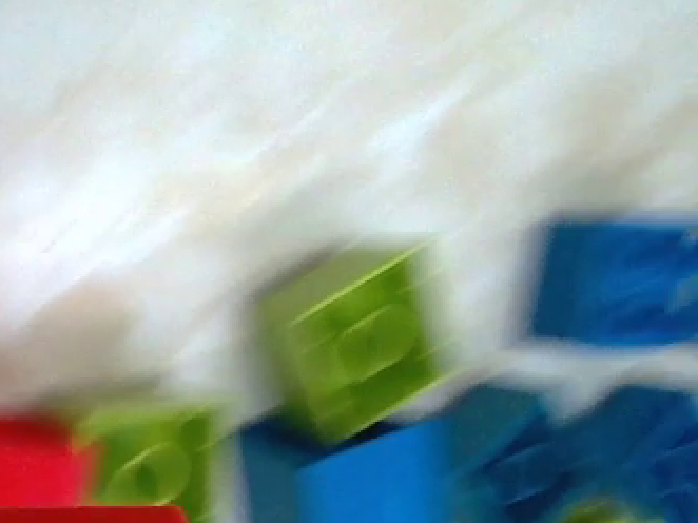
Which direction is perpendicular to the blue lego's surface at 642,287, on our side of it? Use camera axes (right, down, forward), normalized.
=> [0.57, 0.04, -0.82]
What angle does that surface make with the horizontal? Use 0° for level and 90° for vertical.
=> 4 degrees
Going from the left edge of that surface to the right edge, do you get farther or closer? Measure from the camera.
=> farther
